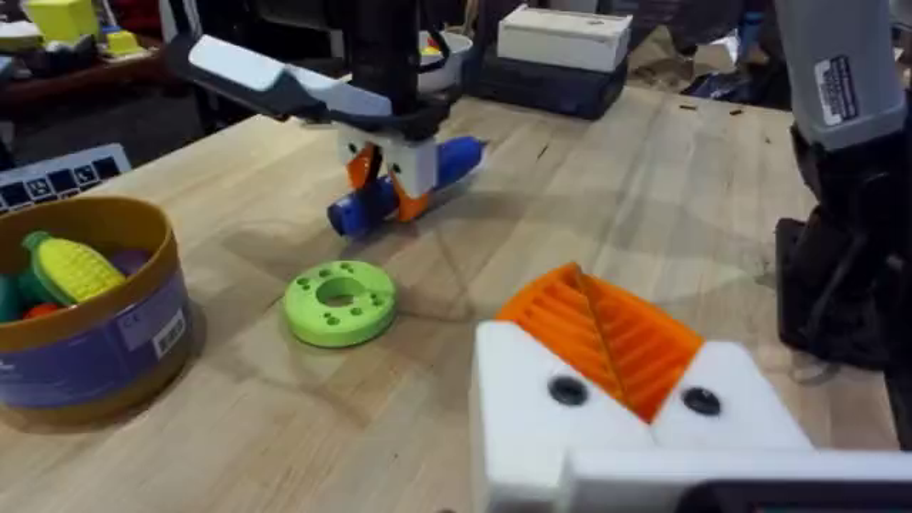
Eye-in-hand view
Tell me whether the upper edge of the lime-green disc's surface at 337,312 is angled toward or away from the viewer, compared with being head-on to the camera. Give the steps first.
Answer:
Normal (right, down, forward): x=0.03, y=-0.81, z=-0.59
Result: Away.
